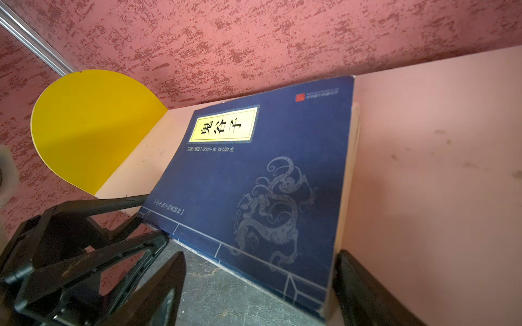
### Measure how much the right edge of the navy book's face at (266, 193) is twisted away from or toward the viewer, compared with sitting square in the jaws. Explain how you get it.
Normal (right, down, forward): [-0.49, -0.47, -0.73]
Line between the fingertips: [1.00, 0.01, 0.01]
Result: Toward the viewer by 30 degrees.

